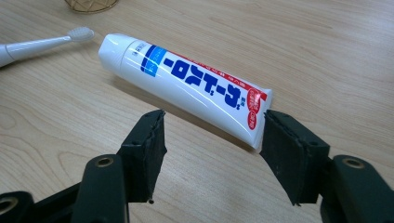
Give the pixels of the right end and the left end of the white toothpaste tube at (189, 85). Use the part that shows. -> (271, 124) and (102, 45)
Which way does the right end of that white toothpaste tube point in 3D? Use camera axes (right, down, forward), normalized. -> x=0.90, y=0.43, z=-0.07
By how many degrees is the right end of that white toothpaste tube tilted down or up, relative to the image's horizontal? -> Down by 25 degrees.
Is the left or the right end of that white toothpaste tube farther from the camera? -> The left end.
